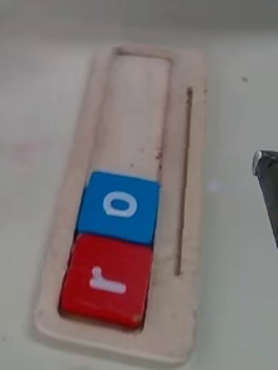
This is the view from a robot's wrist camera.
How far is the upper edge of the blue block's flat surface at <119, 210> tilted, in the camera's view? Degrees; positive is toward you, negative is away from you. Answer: -31
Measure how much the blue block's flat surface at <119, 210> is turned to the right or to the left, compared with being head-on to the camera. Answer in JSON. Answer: {"direction": "right", "degrees": 4}
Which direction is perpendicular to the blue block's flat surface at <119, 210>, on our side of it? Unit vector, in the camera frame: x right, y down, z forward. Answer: x=0.09, y=-0.56, z=-0.82
